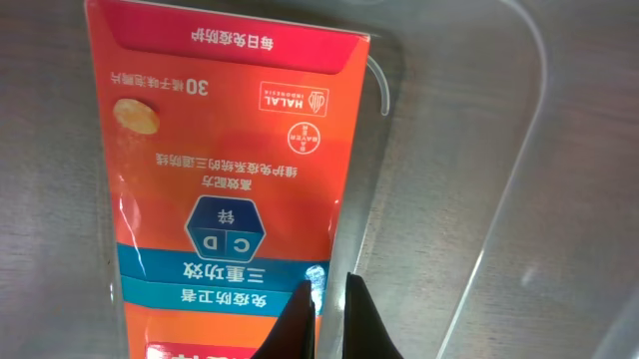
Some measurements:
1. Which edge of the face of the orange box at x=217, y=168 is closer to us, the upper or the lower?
upper
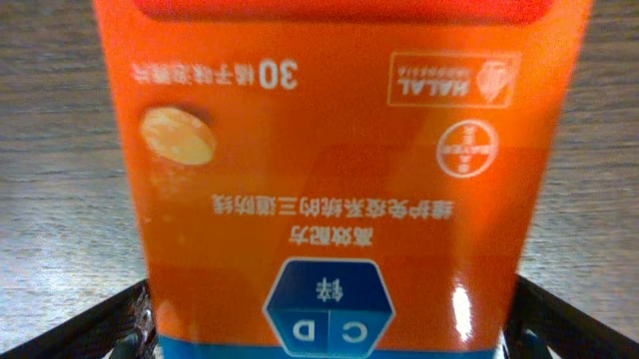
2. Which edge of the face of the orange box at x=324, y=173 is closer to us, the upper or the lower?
upper
